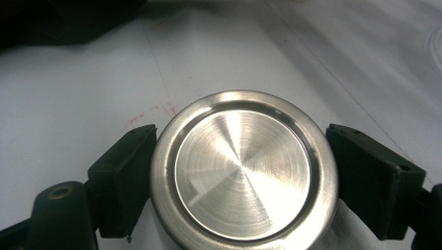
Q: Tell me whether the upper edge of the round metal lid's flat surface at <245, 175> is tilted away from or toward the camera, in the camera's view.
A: away from the camera
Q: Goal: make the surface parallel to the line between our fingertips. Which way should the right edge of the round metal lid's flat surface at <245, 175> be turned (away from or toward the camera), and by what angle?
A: turn it 5 degrees away from the camera
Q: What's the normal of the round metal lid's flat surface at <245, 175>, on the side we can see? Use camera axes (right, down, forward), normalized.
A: x=-0.08, y=-0.48, z=-0.87
